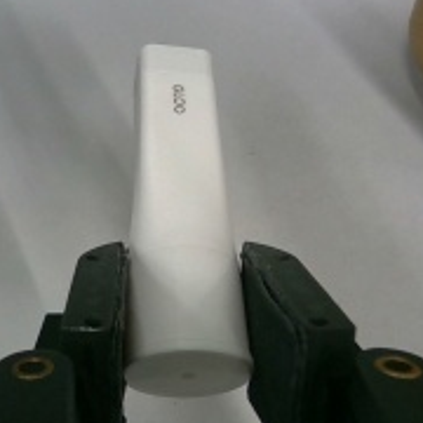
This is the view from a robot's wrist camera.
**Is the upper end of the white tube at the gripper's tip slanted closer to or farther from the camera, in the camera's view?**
farther from the camera

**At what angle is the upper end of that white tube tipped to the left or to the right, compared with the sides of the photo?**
to the left by 3°

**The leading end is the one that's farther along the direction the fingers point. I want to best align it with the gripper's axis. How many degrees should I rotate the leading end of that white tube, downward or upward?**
turn it downward by 42°

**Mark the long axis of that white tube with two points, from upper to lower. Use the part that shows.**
(x=172, y=44) and (x=188, y=395)

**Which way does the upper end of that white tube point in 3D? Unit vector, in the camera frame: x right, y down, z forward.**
(-0.07, -0.82, 0.57)

